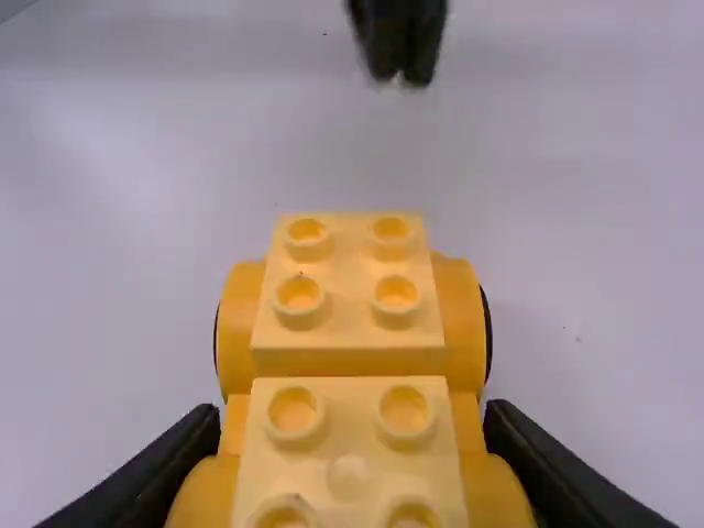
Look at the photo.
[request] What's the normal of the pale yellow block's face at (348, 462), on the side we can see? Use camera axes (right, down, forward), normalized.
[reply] x=-0.01, y=-0.67, z=-0.75
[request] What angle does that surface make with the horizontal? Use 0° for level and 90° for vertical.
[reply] 1°
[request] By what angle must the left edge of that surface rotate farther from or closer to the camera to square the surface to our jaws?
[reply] 0°
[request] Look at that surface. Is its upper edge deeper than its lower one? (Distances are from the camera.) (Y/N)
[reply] Y
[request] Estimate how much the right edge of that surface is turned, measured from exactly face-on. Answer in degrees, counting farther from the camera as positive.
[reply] -1
